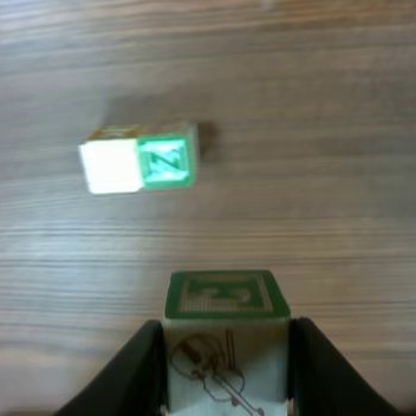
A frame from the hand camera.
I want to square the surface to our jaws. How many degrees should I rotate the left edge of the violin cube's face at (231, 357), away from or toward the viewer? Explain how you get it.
Normal (right, down, forward): x=-0.03, y=0.21, z=-0.98
Line between the fingertips: x=1.00, y=0.01, z=-0.06
Result: turn it away from the viewer by 1°
